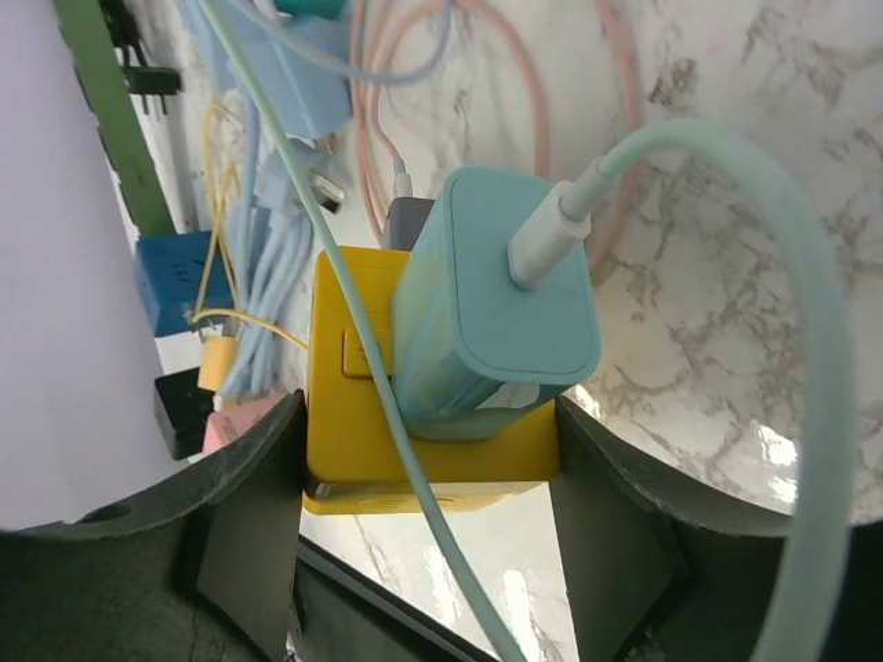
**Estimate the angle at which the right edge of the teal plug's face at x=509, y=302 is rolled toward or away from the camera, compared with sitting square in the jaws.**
15° away from the camera

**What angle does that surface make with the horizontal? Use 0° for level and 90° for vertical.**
75°

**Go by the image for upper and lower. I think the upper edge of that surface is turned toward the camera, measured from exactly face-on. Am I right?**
no

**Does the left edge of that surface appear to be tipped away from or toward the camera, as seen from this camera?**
toward the camera

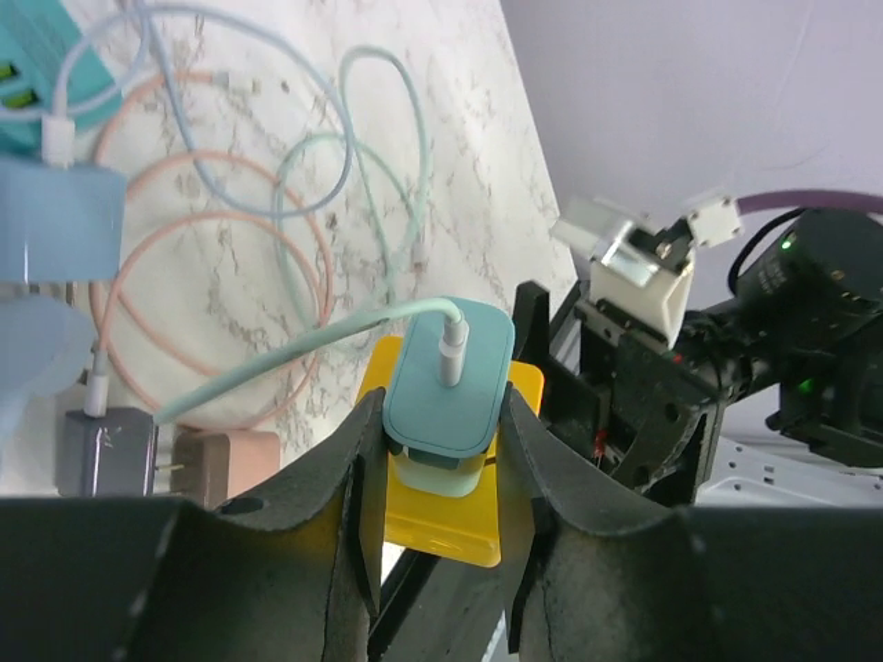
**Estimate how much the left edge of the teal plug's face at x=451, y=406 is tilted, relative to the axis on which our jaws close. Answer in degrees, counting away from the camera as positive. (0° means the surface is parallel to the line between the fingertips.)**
-2

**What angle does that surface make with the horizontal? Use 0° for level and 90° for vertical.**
56°

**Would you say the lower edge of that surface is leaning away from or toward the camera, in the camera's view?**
toward the camera

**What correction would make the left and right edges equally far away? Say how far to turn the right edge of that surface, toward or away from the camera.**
turn it 3° toward the camera

